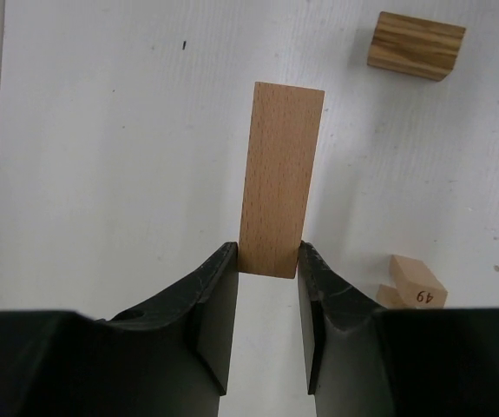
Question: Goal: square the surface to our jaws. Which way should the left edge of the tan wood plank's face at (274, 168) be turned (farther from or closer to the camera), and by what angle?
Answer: turn it 4° closer to the camera

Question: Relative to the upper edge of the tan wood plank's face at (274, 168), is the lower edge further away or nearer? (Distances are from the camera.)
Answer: further away

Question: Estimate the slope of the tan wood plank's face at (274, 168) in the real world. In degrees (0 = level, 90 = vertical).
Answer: 12°

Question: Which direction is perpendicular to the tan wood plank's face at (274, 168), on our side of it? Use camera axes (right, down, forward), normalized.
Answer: [-0.15, 0.26, -0.95]

